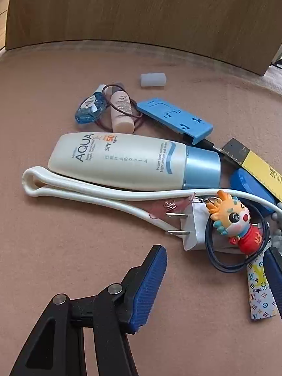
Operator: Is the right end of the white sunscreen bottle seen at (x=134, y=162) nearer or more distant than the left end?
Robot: Nearer
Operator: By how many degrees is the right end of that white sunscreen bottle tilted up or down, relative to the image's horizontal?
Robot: Down by 8 degrees
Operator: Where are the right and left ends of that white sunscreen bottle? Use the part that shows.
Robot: (x=221, y=175) and (x=49, y=152)
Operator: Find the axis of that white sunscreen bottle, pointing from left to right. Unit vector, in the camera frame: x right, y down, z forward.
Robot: x=0.99, y=0.13, z=-0.08
